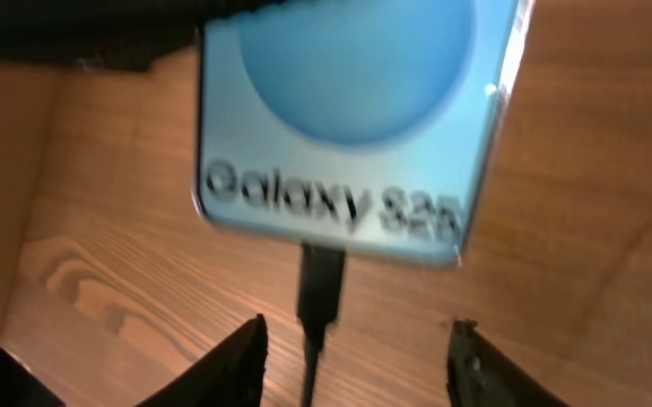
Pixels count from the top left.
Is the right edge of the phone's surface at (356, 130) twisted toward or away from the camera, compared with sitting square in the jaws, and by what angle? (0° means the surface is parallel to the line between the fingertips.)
6 degrees toward
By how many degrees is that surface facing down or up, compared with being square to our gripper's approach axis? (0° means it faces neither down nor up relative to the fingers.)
14 degrees up
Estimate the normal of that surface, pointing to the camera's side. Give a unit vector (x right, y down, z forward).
x=-0.20, y=0.19, z=-0.96
